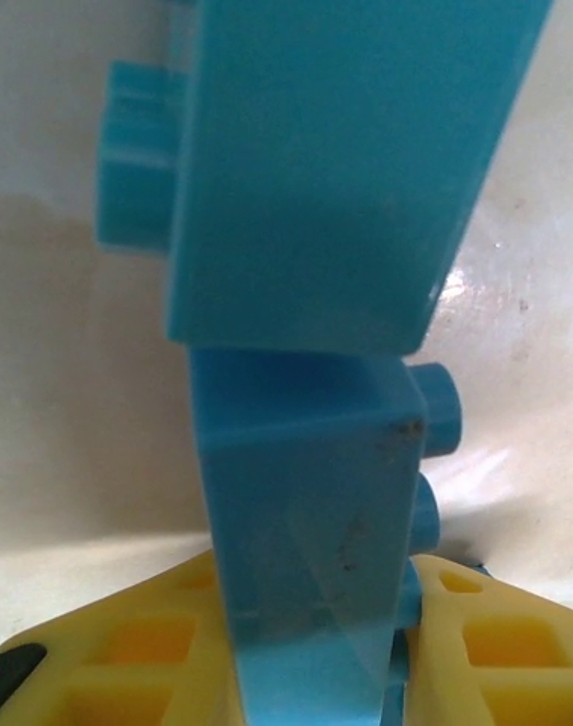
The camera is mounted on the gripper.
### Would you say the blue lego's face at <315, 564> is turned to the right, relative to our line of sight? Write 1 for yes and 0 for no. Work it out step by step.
Normal (right, down, forward): (0.12, 0.58, -0.81)
Result: 1

